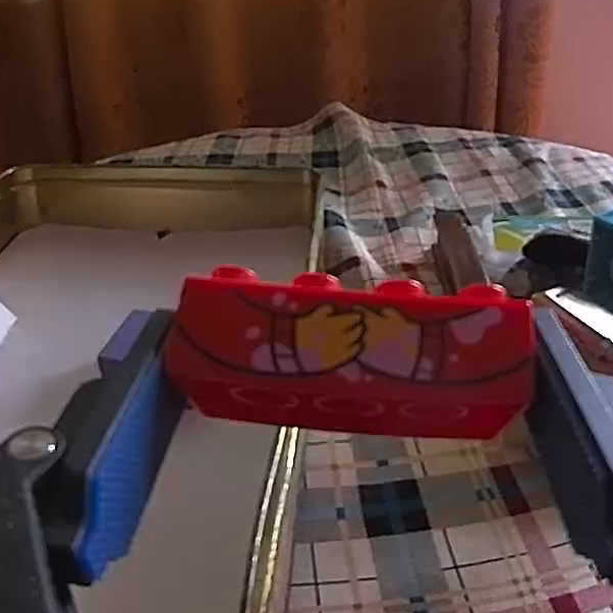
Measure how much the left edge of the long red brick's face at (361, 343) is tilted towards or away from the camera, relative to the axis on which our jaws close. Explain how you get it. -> Normal (right, down, forward): (-0.05, -0.27, -0.96)
Line between the fingertips: (1.00, 0.01, -0.05)
Result: 0°
